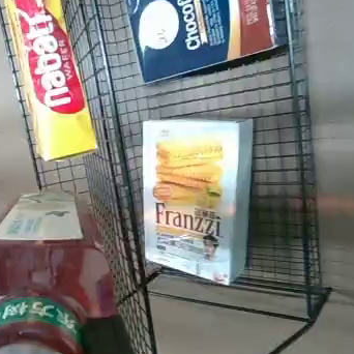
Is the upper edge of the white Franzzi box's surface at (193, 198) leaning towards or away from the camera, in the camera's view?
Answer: towards
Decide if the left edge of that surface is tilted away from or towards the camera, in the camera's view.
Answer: away
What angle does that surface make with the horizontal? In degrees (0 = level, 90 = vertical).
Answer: 2 degrees
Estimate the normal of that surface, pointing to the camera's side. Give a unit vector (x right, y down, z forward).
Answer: [-0.47, 0.21, -0.86]
